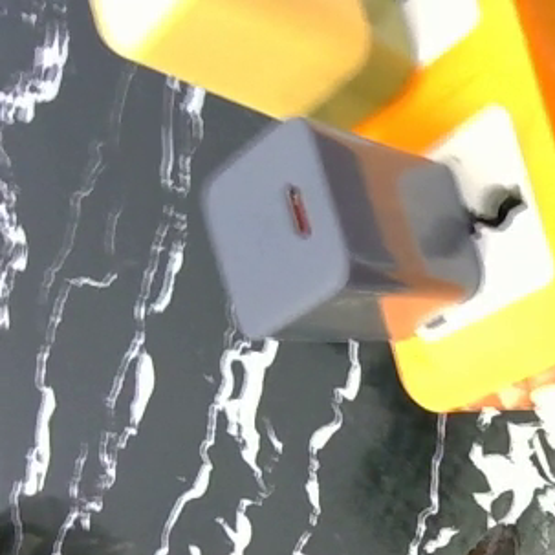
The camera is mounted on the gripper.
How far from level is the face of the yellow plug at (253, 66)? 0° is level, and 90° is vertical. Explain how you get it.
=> Normal (right, down, forward): (0.14, 0.88, -0.46)
Up: (-0.80, -0.07, -0.59)
Result: 84 deg
